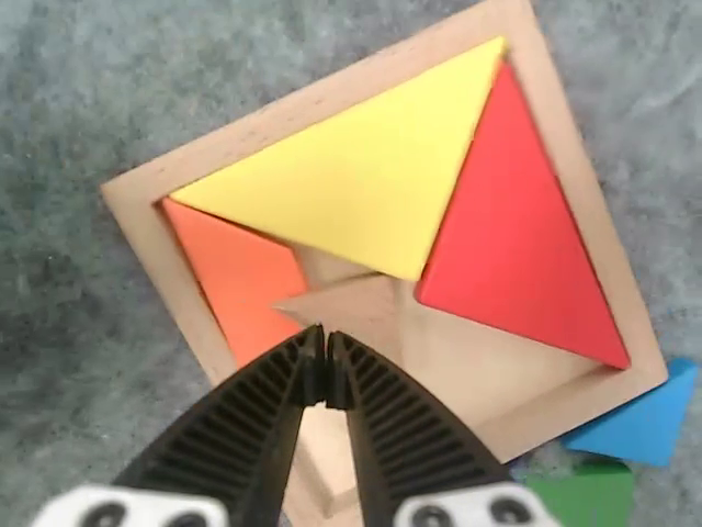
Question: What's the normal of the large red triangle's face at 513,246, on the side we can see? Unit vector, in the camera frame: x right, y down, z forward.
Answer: (0.08, 0.16, -0.98)

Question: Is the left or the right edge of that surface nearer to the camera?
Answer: the left edge

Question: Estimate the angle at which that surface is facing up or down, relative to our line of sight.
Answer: down by 8 deg

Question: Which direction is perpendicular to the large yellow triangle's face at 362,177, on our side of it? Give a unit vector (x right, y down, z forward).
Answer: (0.09, 0.16, -0.98)

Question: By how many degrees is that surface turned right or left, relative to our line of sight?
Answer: right by 6 deg

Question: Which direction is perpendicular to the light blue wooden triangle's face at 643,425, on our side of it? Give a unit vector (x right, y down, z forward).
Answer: (0.02, 0.16, -0.99)

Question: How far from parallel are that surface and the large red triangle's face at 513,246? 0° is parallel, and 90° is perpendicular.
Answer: 4 deg

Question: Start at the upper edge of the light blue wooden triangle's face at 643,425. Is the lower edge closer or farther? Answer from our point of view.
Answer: farther

